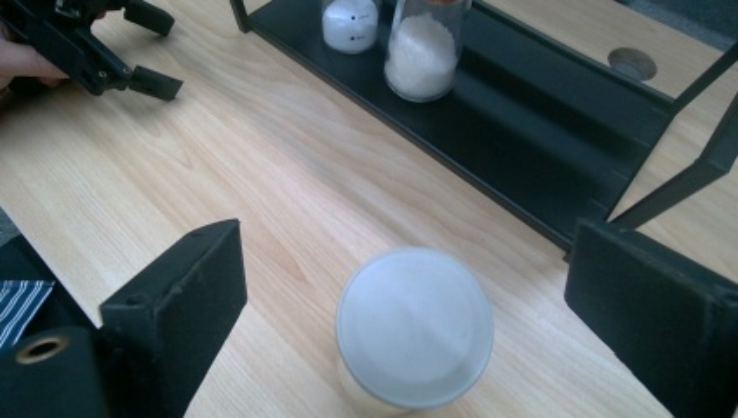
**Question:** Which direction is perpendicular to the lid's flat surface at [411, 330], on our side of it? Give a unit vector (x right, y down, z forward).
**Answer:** [0.00, -0.39, -0.92]

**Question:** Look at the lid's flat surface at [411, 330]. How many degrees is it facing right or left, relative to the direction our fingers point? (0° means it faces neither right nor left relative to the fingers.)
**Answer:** left by 1 deg

